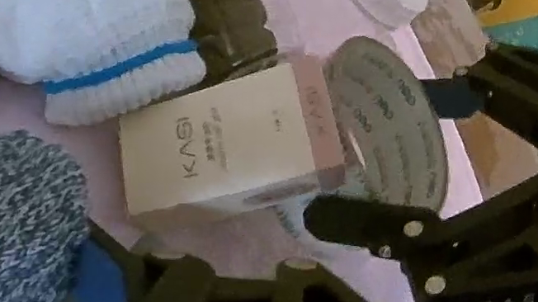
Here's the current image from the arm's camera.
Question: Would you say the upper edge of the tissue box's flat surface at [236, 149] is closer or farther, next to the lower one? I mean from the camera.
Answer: Farther

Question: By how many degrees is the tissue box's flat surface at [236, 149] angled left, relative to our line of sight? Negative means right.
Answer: 9

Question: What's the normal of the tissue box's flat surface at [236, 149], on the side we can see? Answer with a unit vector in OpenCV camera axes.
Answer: (-0.11, -0.25, -0.96)

